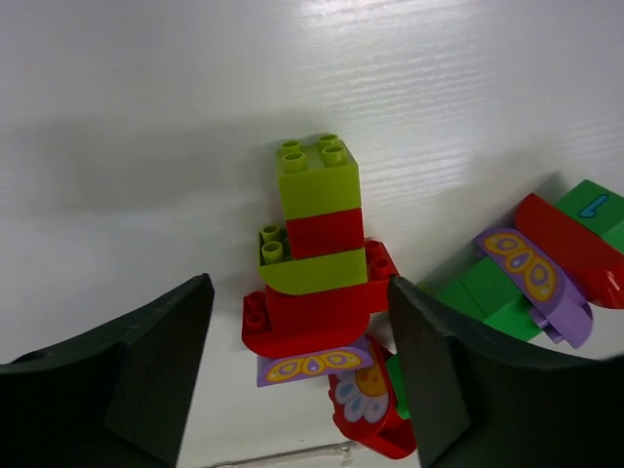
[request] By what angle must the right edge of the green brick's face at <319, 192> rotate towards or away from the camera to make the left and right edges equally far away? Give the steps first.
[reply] Normal (right, down, forward): x=0.09, y=0.48, z=-0.87
Result: Turn it 7° towards the camera
